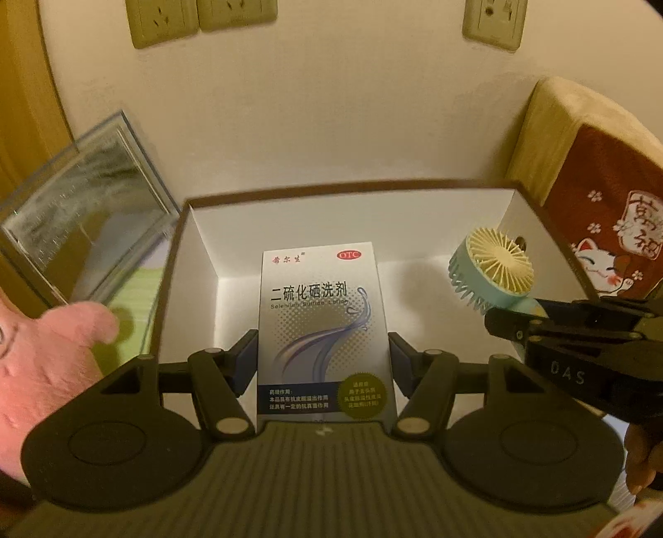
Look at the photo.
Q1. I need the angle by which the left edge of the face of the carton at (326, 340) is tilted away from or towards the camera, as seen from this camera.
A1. Away by 3 deg

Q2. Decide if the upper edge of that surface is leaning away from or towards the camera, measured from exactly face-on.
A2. Away

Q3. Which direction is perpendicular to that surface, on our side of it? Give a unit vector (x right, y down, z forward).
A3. (-0.04, -0.57, -0.82)

